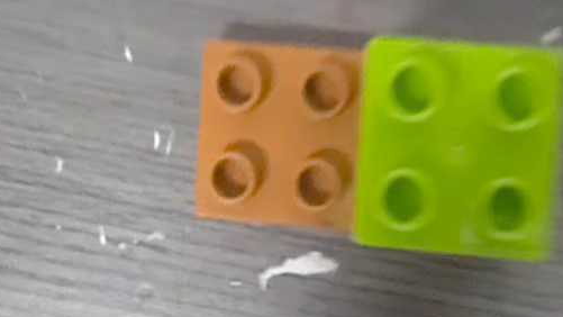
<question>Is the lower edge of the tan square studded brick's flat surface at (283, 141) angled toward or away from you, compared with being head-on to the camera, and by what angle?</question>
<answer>Away from me by 1°</answer>
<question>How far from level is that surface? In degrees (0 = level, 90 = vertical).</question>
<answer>2°</answer>
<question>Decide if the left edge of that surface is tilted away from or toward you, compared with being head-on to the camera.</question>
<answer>Away from me</answer>
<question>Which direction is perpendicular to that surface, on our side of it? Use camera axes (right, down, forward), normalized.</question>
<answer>(-0.17, 0.04, -0.98)</answer>
